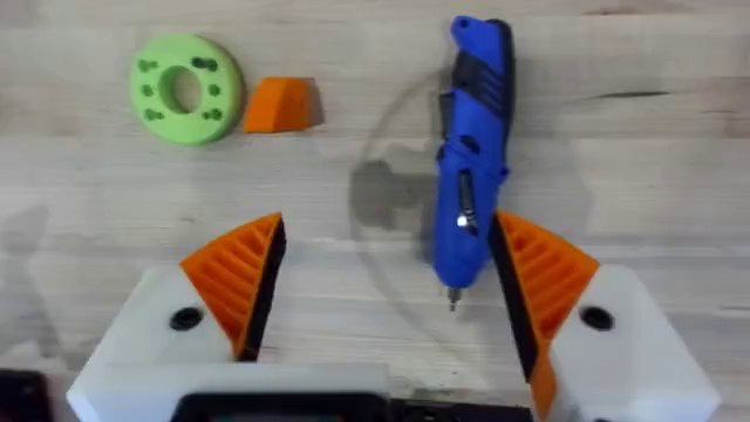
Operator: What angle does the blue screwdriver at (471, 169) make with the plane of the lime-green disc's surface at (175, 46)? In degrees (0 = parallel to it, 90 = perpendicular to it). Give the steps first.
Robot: Ends: lower (454, 311); upper (489, 17)
Axis, upper to lower (right, down, forward): x=-0.08, y=0.98, z=0.17
Other normal: x=-0.11, y=0.22, z=-0.97
Result: 4°
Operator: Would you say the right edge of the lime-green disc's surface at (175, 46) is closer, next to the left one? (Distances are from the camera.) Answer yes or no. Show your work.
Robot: Normal (right, down, forward): x=-0.11, y=0.22, z=-0.97
Result: Yes
